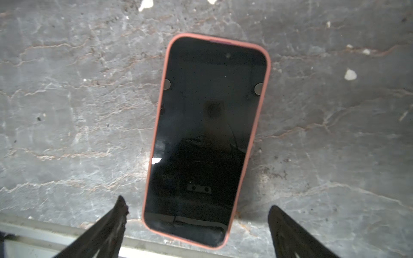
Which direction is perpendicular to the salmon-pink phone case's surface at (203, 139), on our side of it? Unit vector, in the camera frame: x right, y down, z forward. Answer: [-0.06, 0.12, -0.99]
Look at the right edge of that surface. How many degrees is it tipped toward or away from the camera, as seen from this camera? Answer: toward by 5 degrees
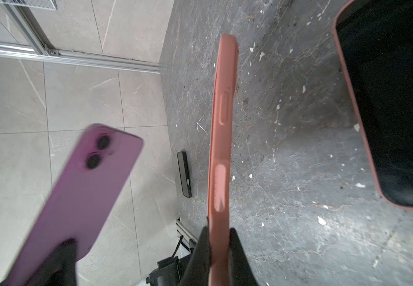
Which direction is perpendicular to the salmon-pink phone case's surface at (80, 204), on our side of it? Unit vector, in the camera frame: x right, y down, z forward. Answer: [0.81, 0.39, -0.44]
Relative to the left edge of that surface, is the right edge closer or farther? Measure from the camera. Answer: farther
